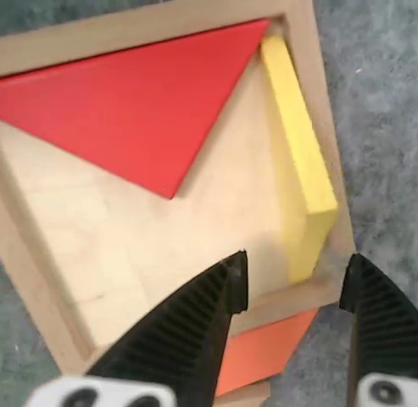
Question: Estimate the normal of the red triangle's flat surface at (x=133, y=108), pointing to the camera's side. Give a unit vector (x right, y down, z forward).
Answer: (0.12, 0.25, -0.96)

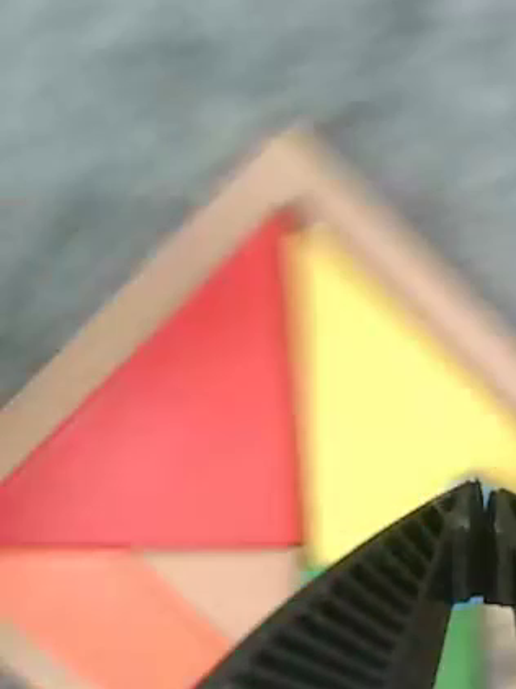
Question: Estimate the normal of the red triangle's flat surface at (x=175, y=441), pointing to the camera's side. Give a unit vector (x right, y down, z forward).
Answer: (-0.25, 0.01, -0.97)

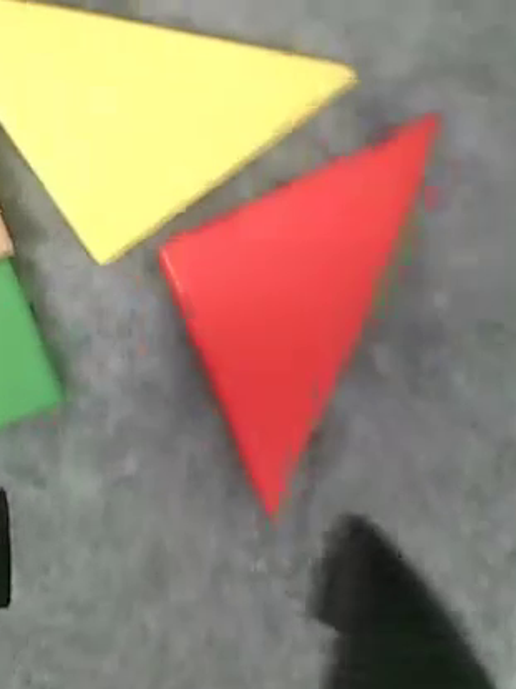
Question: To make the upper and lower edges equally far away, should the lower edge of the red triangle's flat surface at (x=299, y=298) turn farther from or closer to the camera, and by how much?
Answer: Turn it closer to the camera by 6°

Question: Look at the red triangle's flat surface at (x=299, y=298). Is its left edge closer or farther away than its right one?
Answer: Closer

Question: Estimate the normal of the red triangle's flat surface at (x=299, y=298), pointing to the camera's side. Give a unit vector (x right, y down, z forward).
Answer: (0.34, 0.16, -0.93)

